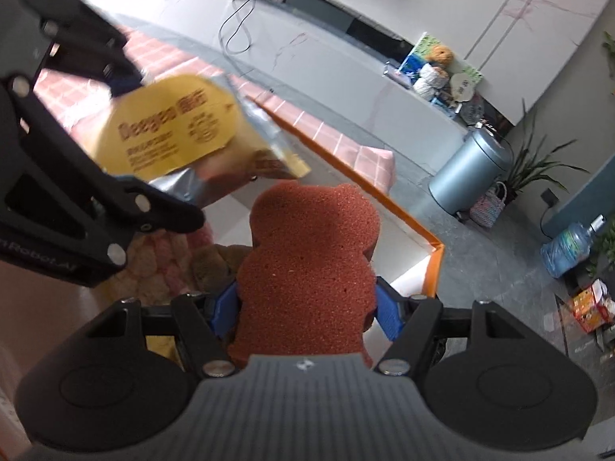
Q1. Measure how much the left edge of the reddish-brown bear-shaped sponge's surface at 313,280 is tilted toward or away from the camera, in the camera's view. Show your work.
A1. Normal (right, down, forward): [0.03, -0.61, -0.79]
Result: 3 degrees toward.

